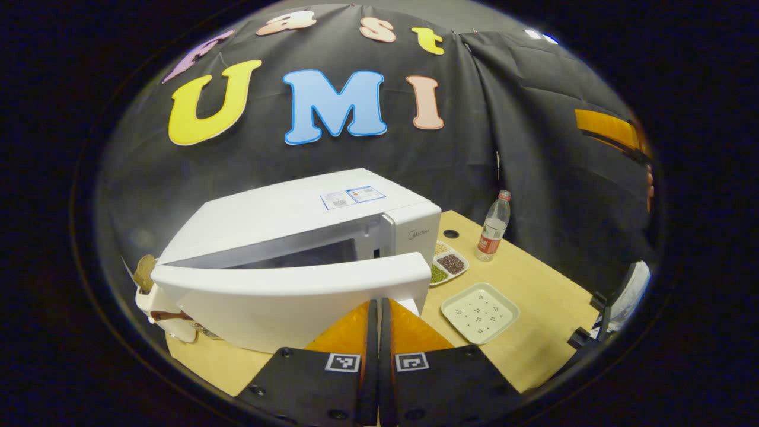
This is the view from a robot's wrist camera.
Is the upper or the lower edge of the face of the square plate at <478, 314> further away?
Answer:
the upper edge
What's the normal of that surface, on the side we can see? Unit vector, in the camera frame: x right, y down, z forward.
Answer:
(-0.06, -0.89, -0.46)
